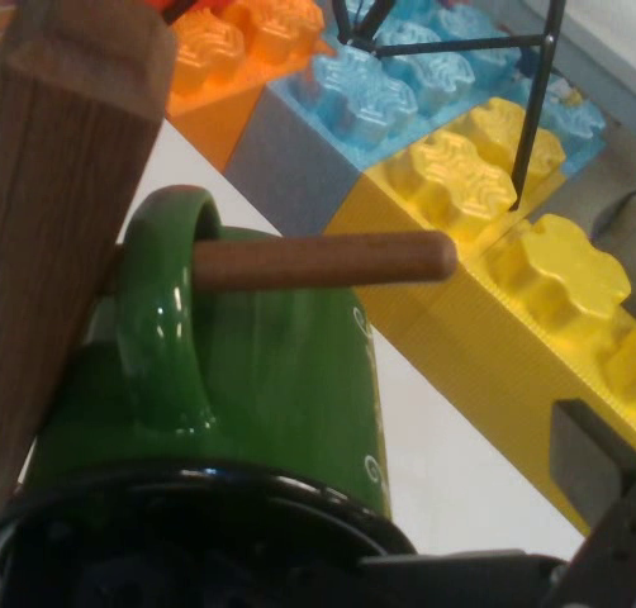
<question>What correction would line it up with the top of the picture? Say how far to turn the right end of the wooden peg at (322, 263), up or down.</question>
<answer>Turn it down by 3°</answer>
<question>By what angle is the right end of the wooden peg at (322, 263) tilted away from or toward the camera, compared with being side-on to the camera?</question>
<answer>Toward by 7°</answer>
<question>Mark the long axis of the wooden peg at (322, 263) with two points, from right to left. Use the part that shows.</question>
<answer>(457, 257) and (192, 269)</answer>
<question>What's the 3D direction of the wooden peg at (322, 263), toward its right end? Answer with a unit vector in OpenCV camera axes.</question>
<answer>[0.99, -0.04, -0.12]</answer>
